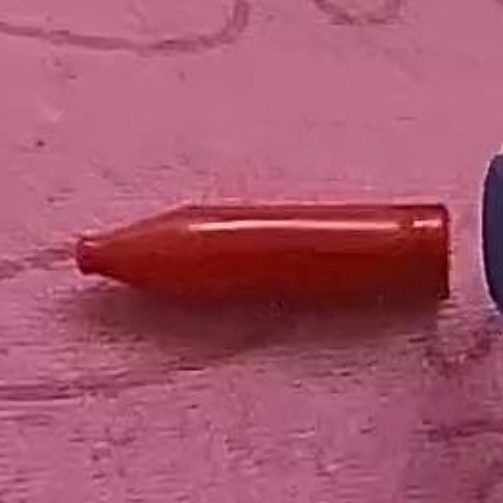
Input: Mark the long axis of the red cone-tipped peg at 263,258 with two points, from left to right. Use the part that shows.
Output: 73,253 and 454,257
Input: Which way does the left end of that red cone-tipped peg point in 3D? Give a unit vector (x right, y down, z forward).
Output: [-0.98, -0.02, -0.19]
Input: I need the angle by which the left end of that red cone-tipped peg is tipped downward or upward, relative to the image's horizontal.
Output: Up by 1 degree
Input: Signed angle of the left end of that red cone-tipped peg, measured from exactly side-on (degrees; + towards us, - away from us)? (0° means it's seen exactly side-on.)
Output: 12
